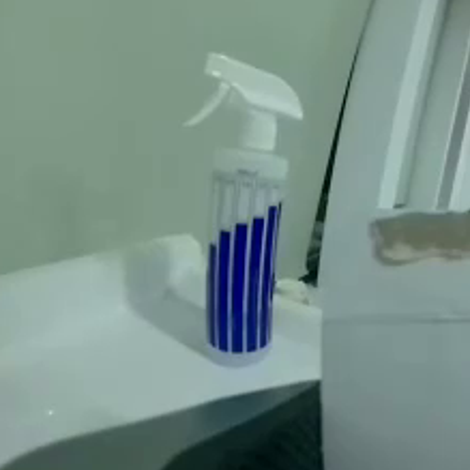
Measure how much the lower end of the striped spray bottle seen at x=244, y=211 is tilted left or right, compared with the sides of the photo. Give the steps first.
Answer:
Ends: lower x=241, y=361; upper x=268, y=64
Result: 5 degrees left
